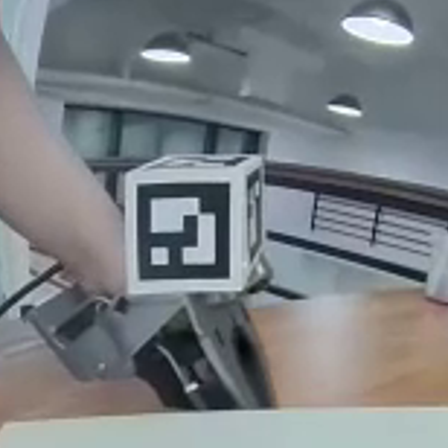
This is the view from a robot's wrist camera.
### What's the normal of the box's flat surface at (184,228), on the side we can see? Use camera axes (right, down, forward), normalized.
(-0.19, -0.16, -0.97)

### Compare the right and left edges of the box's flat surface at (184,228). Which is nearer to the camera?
The right edge.

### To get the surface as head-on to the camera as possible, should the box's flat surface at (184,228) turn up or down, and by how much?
Turn it down by 9 deg.

